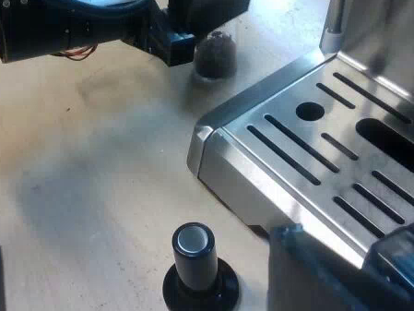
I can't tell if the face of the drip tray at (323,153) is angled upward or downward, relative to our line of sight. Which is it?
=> Upward
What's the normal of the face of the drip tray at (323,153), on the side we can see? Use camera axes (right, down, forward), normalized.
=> x=-0.05, y=-0.65, z=-0.76
